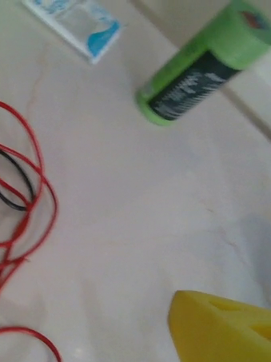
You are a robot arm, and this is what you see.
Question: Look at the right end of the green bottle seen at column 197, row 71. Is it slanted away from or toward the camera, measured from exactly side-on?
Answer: Toward

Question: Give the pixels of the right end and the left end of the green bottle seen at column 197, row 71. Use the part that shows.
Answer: column 263, row 13 and column 146, row 117

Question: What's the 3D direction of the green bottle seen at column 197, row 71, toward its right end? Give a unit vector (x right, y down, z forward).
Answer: (0.61, -0.43, -0.67)

